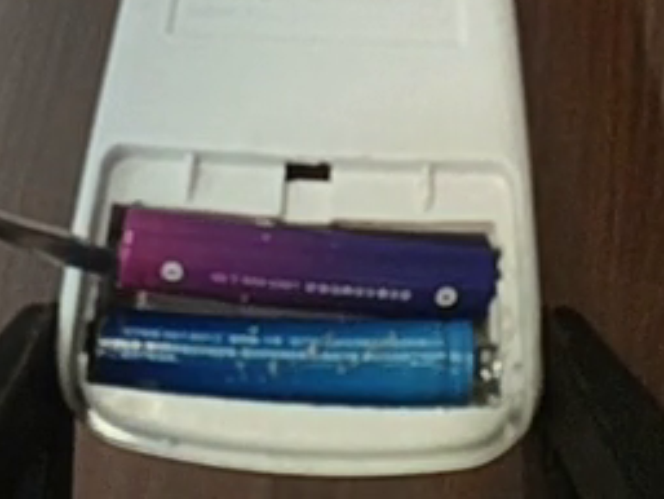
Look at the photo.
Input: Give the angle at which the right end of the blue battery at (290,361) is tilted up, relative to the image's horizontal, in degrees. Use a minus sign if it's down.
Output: -3
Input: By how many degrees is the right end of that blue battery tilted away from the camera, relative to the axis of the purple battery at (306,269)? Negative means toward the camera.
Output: 1
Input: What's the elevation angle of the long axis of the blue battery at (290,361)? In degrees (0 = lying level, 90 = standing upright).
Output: 48 deg.
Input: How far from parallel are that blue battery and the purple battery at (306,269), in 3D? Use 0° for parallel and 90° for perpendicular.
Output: 2 deg.
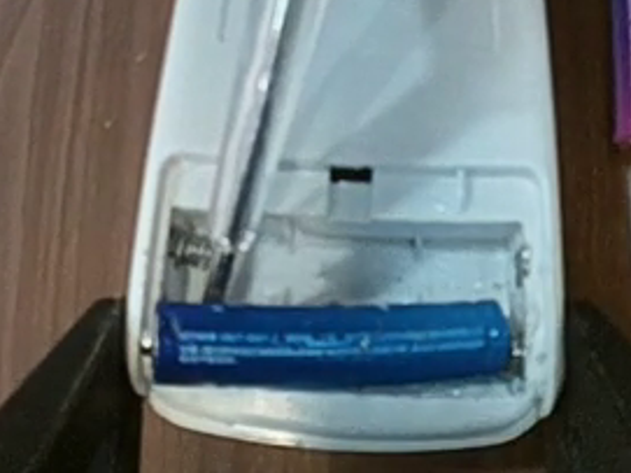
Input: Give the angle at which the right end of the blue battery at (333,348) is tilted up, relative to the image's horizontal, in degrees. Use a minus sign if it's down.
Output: 1
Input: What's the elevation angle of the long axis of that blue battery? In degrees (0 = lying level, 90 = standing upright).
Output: 41 deg.
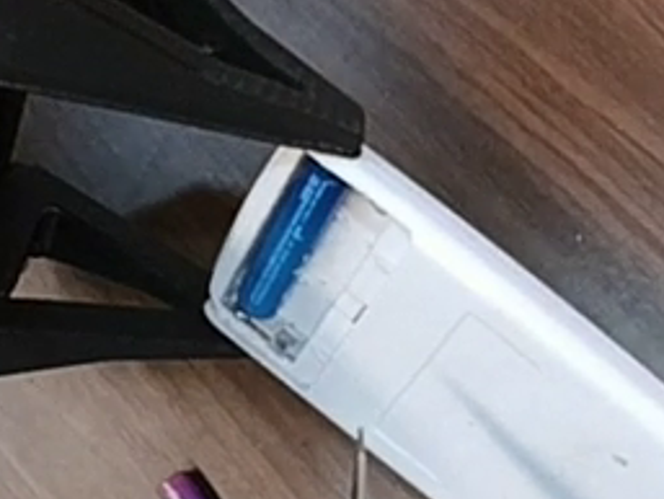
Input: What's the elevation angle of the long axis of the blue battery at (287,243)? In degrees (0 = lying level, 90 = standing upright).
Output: 38 deg.
